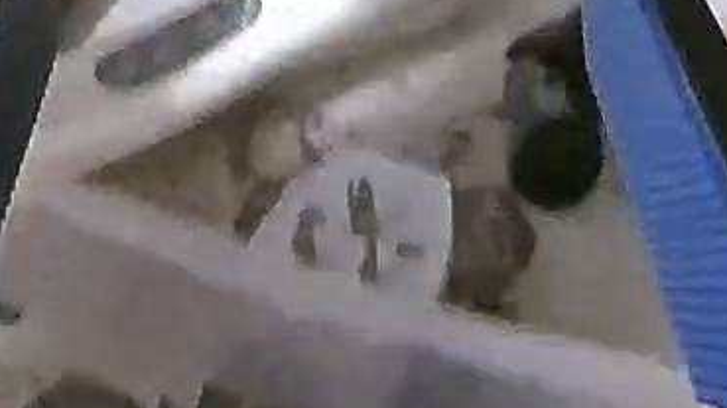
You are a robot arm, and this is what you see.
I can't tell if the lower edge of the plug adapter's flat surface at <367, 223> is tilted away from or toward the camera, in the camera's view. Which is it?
toward
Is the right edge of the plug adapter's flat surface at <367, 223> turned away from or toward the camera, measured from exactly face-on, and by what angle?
1° toward
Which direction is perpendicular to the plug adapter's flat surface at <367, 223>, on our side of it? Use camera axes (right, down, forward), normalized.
x=-0.02, y=-0.50, z=-0.86
